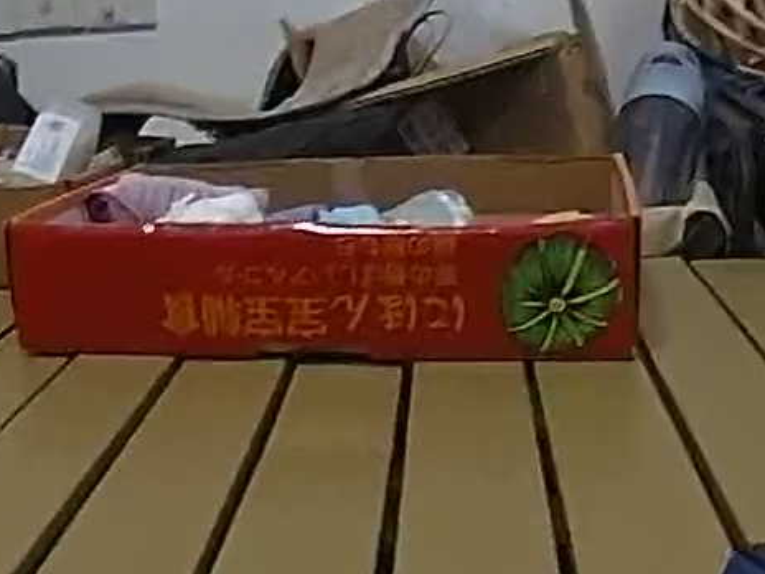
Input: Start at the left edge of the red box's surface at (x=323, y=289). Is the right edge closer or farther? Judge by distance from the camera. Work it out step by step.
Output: Normal (right, down, forward): [-0.14, 0.28, -0.95]
Result: Closer.
